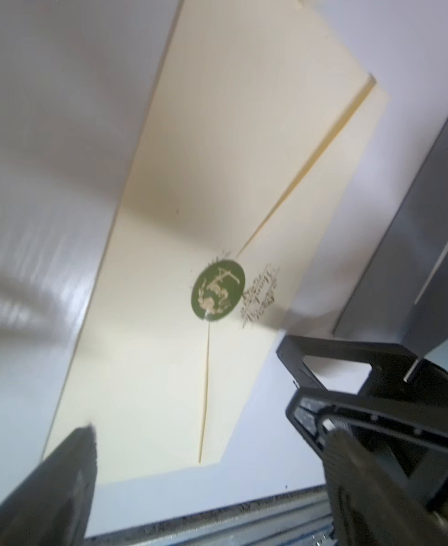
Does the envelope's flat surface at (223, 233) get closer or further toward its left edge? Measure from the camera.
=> Closer.
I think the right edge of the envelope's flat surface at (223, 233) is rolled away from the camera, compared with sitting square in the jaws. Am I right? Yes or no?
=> Yes.
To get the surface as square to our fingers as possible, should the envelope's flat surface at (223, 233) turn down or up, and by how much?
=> 0 degrees.
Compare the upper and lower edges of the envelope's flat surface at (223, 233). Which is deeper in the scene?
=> Lower.
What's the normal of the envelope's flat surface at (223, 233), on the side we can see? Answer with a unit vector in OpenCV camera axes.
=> x=0.51, y=0.40, z=-0.76
